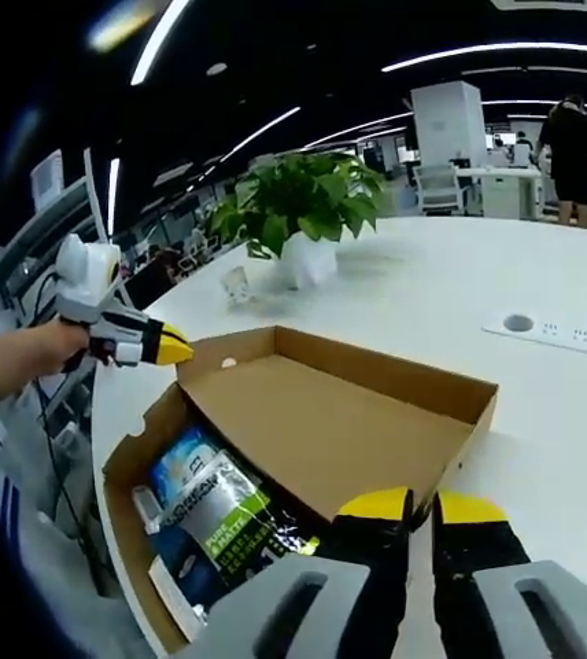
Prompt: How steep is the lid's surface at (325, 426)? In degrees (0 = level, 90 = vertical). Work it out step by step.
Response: Normal (right, down, forward): (0.00, -0.97, -0.23)
Up: (-0.37, -0.82, -0.44)
Result: 26°.

